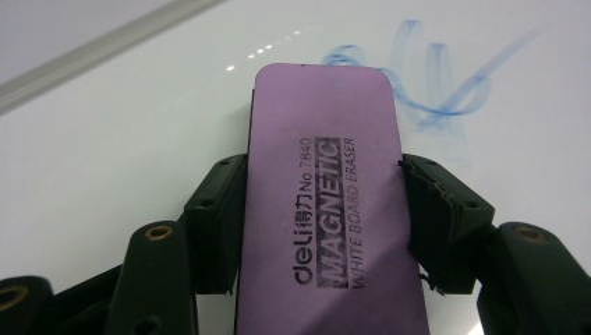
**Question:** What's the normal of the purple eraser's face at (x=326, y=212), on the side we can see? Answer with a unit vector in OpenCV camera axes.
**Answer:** x=0.04, y=-0.39, z=-0.92

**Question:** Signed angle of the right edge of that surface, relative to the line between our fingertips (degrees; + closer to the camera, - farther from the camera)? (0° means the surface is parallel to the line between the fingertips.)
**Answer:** -3

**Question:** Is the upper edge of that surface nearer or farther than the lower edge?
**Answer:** farther

